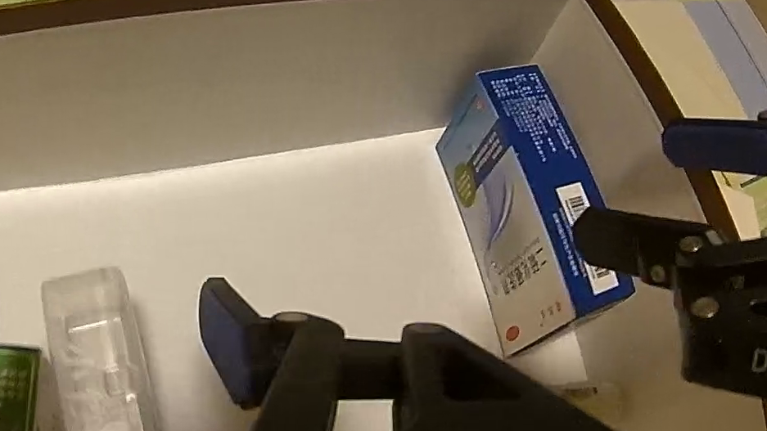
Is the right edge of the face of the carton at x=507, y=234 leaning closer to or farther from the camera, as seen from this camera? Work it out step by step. Normal (right, down, forward): (-0.89, 0.16, -0.42)
Result: closer
